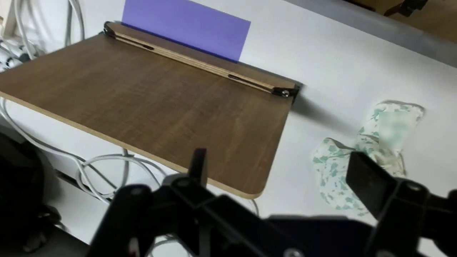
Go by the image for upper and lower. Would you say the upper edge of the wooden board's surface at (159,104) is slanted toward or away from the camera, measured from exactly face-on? away
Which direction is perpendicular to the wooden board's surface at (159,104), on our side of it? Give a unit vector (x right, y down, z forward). [0.18, -0.76, -0.62]
